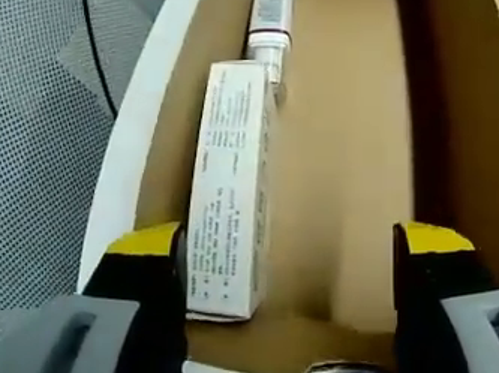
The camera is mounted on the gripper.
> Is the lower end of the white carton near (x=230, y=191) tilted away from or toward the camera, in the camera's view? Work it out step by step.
Ends: lower (x=225, y=321); upper (x=241, y=60)
Axis, upper to lower (right, down, forward): x=-0.05, y=0.98, z=-0.19
Result: toward the camera
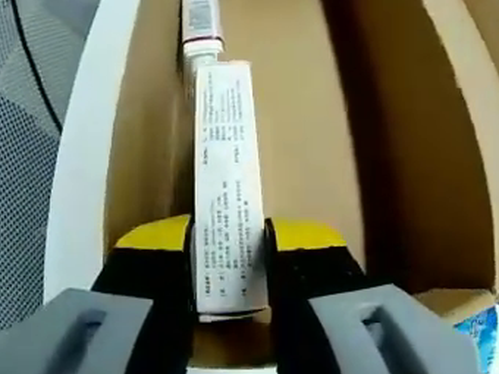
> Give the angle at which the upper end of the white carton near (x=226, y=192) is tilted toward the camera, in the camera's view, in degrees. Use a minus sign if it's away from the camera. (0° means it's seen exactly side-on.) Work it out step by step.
Ends: upper (x=224, y=62); lower (x=230, y=320)
Axis, lower to upper (right, down, forward): x=-0.06, y=-0.94, z=0.35
Result: -23
